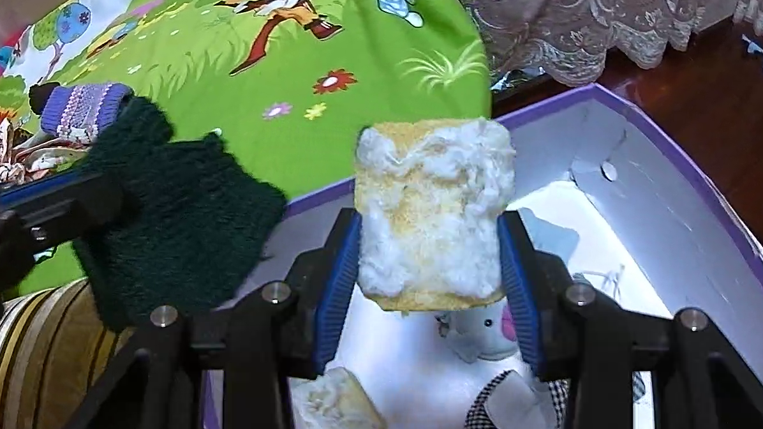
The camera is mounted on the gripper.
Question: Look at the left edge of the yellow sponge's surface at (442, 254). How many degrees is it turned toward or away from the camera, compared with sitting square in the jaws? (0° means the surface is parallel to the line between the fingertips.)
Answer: away by 4°

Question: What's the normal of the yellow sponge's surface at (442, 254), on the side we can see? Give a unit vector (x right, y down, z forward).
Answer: (-0.18, -0.12, -0.98)

